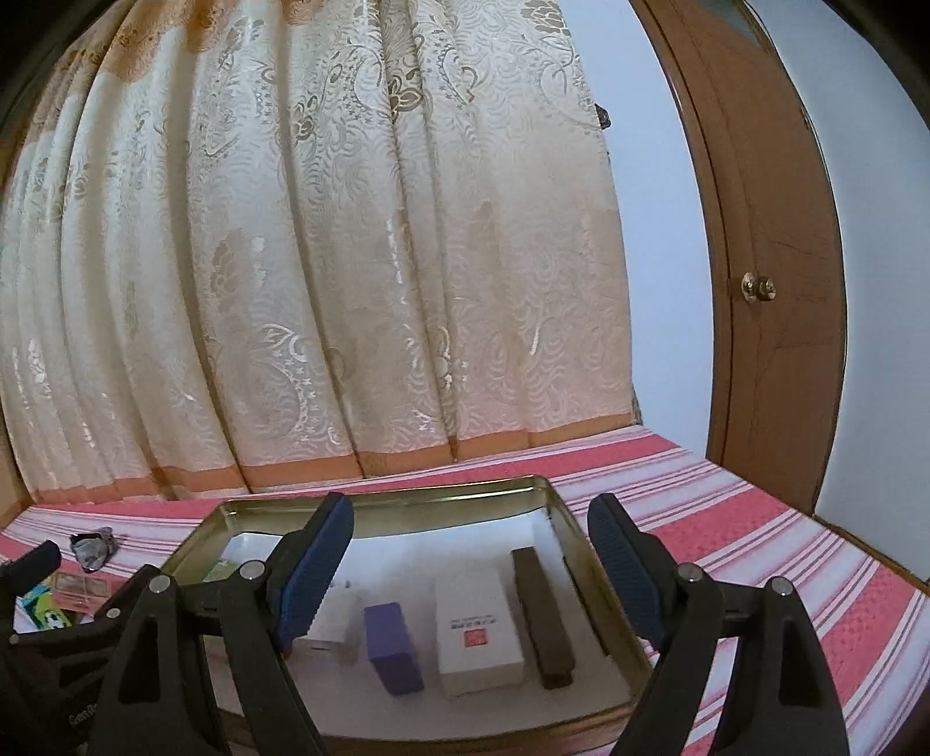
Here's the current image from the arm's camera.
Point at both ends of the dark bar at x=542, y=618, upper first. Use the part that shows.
x=521, y=547 and x=561, y=687
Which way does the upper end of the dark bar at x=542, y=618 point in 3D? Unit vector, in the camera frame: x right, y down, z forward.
(-0.05, -0.21, 0.98)
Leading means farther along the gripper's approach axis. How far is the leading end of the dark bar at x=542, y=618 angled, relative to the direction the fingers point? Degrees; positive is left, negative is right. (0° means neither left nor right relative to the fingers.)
3
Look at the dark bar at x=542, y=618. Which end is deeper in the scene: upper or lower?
upper
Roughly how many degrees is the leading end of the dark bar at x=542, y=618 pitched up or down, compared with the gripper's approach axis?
up by 1°
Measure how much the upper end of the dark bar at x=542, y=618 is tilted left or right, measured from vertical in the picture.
left by 16°
